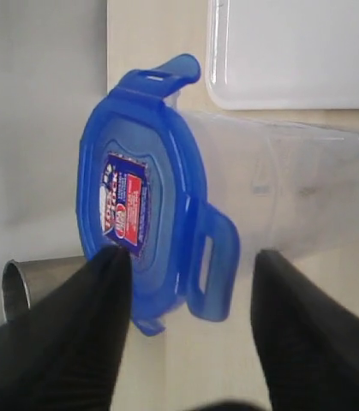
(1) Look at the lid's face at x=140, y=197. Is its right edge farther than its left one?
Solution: no
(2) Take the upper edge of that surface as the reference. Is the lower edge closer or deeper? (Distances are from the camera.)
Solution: deeper
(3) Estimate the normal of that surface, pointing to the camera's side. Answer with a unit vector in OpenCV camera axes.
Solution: [-0.81, 0.10, -0.58]
